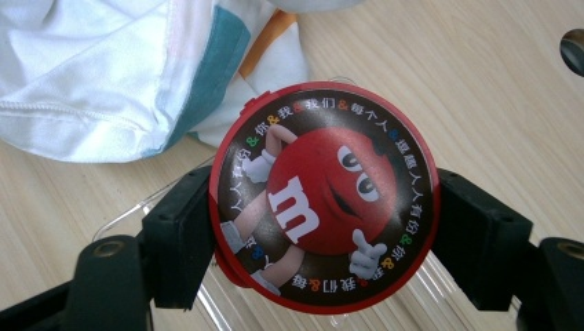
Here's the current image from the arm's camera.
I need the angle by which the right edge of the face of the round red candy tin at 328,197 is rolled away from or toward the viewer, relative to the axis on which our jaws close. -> 1 degree away from the viewer
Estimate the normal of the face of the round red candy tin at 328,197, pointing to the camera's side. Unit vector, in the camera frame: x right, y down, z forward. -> [0.02, -0.05, -1.00]
